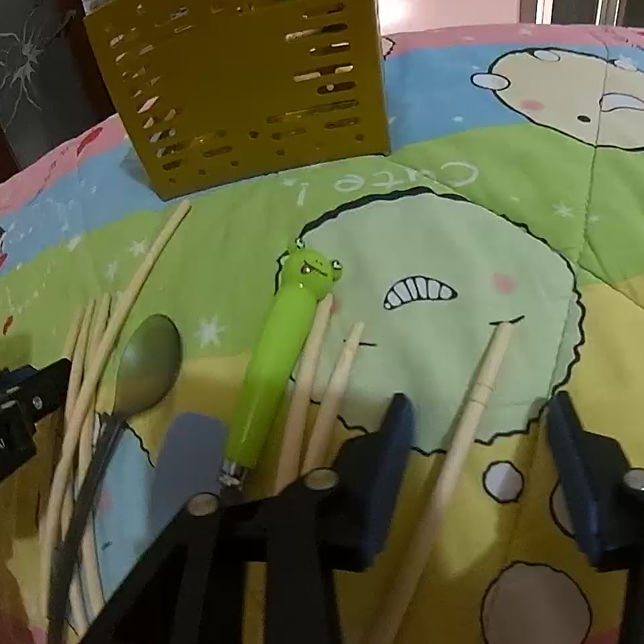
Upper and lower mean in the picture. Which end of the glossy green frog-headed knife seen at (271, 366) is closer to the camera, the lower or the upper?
Lower.
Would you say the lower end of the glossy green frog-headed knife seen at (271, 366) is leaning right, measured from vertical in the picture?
No.
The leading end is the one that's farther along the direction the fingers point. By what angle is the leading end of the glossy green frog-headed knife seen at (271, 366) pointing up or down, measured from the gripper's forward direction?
Up by 43 degrees.
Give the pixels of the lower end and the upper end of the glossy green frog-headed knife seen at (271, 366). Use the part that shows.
(235, 489) and (318, 246)
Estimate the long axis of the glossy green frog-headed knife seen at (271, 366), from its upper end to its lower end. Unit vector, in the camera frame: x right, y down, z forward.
x=-0.31, y=0.87, z=-0.39
